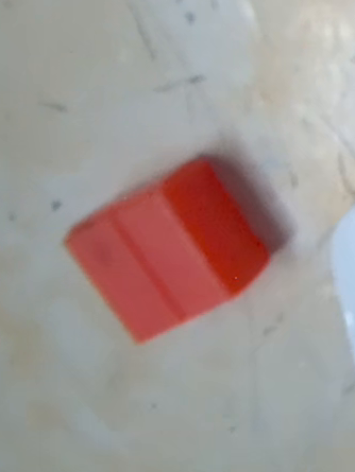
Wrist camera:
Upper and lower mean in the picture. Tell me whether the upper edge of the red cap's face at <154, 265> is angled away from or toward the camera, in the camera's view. Toward the camera.
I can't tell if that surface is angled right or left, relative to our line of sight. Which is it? Left.
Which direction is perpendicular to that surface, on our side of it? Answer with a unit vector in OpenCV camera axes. (-0.50, 0.50, -0.70)
